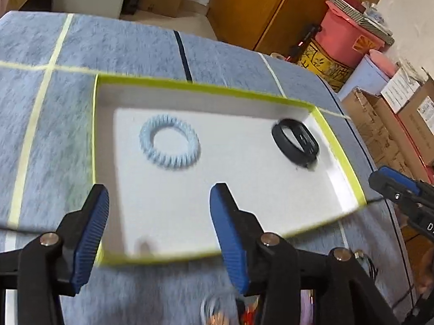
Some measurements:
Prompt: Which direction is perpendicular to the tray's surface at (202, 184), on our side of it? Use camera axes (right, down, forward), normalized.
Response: (0.44, -0.52, -0.73)

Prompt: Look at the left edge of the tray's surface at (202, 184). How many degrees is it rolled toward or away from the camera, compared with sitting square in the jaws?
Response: 15° toward the camera

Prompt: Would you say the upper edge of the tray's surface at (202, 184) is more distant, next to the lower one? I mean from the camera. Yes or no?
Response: yes

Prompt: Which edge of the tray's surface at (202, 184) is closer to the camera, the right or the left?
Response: the left edge

